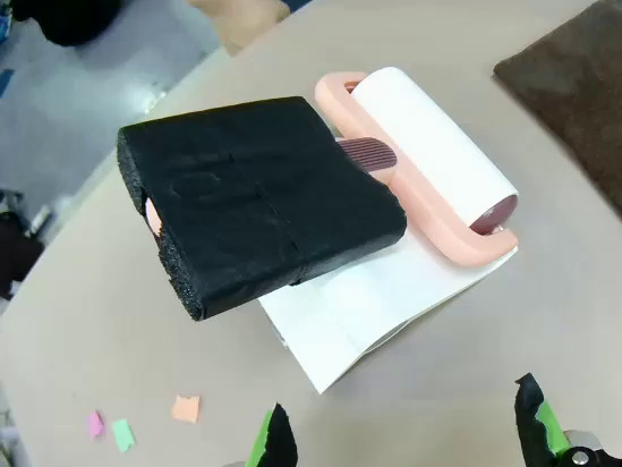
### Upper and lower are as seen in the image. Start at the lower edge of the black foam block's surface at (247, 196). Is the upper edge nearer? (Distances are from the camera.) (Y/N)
N

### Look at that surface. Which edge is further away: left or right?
the right edge

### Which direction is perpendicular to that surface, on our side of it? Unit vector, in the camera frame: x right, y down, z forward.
x=0.29, y=-0.58, z=-0.77

